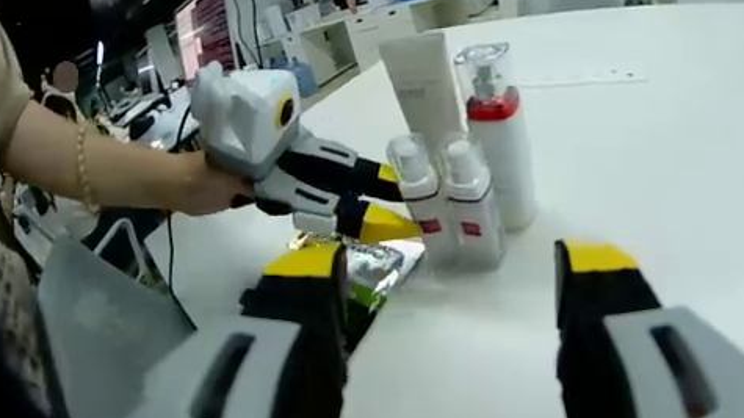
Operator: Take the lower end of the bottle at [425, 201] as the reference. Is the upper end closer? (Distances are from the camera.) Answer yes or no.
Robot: Yes.
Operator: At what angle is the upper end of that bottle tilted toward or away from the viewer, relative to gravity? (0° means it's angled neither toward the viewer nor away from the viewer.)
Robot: 3° away from the viewer.
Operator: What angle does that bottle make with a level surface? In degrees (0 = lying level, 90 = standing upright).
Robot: 87°.
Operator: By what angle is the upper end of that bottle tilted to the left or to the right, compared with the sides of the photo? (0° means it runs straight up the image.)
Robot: 20° to the left.
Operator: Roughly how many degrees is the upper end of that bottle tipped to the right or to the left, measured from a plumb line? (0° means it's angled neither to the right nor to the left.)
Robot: 1° to the right.
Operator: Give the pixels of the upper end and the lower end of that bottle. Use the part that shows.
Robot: [402, 135] and [449, 266]
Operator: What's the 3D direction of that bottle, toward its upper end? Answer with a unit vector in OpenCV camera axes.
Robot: x=-0.34, y=-0.76, z=-0.55
